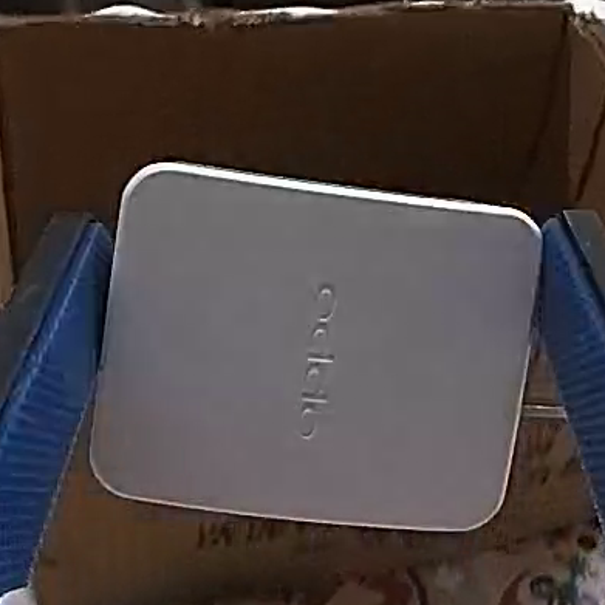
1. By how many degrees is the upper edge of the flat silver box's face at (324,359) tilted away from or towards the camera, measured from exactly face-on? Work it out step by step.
Normal (right, down, forward): (0.04, -0.14, -0.99)
Result: 4 deg away from the camera.
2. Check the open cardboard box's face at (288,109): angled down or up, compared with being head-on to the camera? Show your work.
Normal (right, down, forward): (0.25, 0.68, -0.69)
Result: Down.
